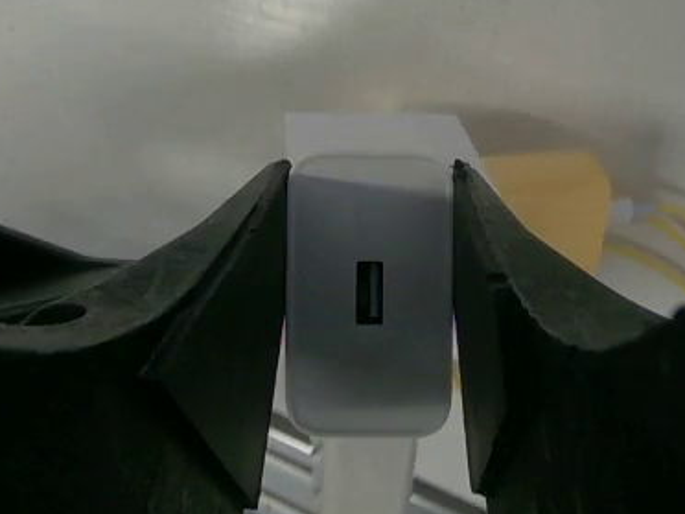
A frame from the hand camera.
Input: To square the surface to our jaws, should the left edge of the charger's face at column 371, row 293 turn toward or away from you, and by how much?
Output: Turn it 3 degrees away from me
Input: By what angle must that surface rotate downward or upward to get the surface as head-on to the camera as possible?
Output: Turn it 17 degrees up
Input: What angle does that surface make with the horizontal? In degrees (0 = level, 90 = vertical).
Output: 29 degrees
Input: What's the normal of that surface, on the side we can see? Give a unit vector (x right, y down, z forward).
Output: x=-0.03, y=0.25, z=-0.97
